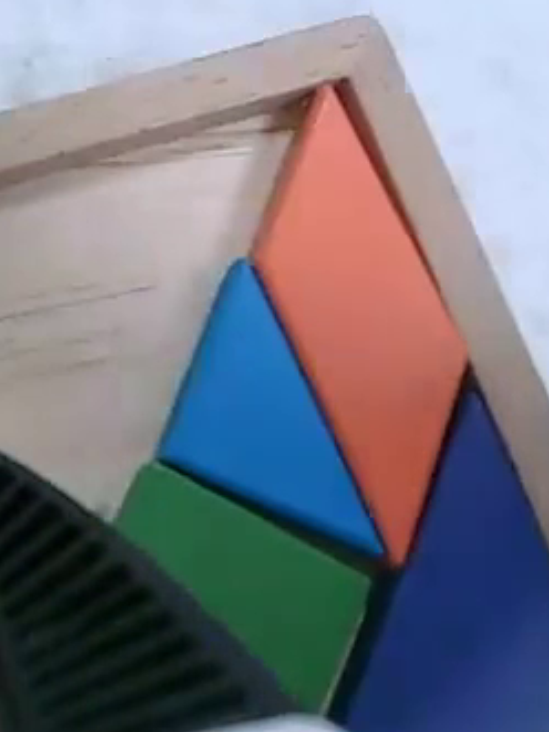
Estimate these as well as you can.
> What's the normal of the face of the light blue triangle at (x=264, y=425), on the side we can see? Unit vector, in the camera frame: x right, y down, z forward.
[0.29, -0.19, -0.94]
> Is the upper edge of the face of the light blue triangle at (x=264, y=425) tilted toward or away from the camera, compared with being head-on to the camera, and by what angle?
8 deg away from the camera
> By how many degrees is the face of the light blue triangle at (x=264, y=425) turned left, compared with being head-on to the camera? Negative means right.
-16
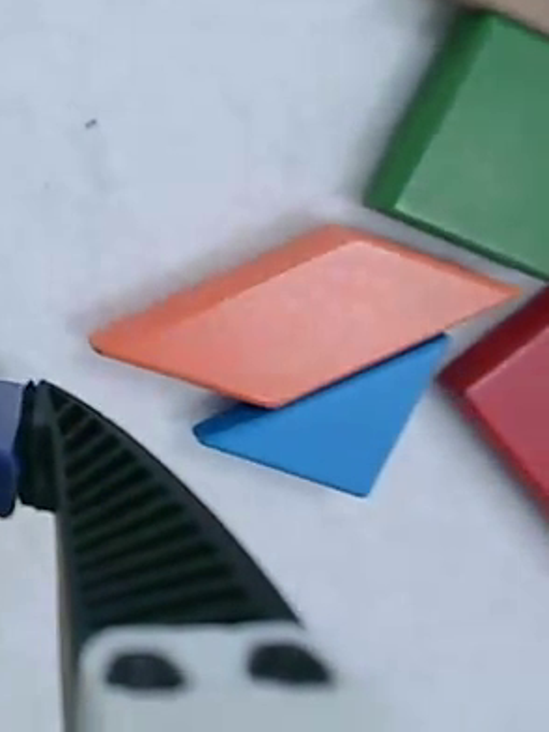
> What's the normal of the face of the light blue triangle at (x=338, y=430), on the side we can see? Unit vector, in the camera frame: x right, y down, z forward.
[0.31, 0.35, -0.88]
